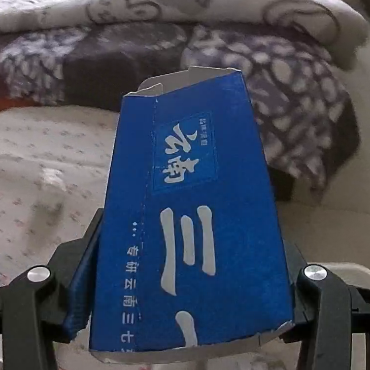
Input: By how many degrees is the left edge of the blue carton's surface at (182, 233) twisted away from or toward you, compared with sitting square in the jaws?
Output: 12° away.
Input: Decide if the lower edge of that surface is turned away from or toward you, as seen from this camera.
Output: Toward.
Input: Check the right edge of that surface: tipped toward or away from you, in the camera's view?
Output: Toward.
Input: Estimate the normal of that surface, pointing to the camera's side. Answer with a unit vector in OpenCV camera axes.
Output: (-0.18, -0.55, -0.81)
